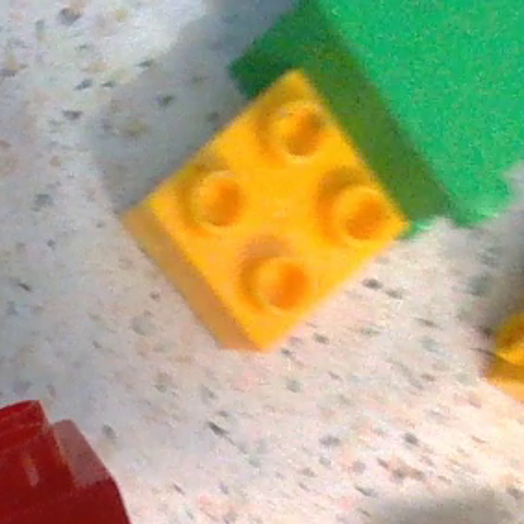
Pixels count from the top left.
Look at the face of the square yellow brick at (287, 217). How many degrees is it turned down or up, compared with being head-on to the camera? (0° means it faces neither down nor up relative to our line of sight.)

6° up.

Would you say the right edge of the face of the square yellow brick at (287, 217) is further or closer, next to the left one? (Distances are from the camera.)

Further.

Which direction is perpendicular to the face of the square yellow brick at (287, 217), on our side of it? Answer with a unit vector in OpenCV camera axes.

x=0.34, y=-0.05, z=-0.94

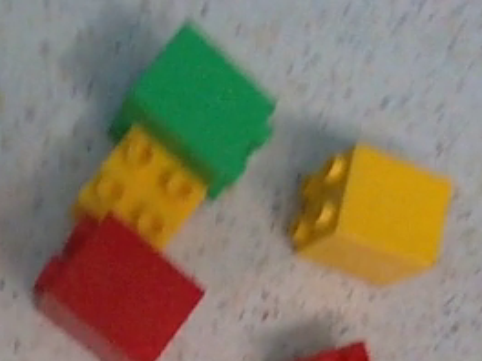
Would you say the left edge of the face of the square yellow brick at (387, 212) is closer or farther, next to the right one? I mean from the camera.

Closer.

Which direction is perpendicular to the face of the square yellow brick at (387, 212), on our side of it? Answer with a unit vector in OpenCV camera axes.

x=0.36, y=-0.31, z=-0.88

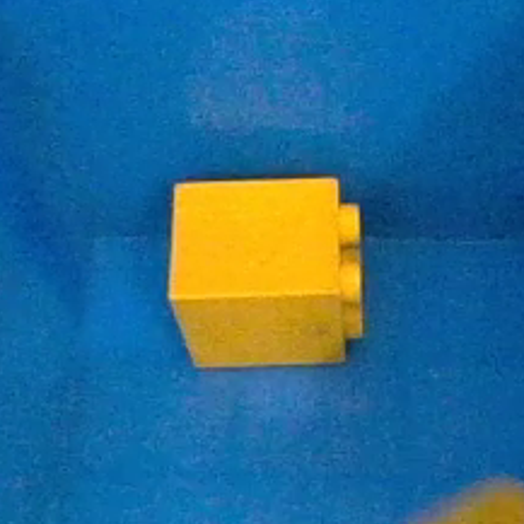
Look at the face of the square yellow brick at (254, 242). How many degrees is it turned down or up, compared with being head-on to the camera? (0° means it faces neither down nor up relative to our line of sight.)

36° up.

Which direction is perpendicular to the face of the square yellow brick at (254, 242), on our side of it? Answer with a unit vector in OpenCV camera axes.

x=-0.11, y=-0.57, z=-0.81

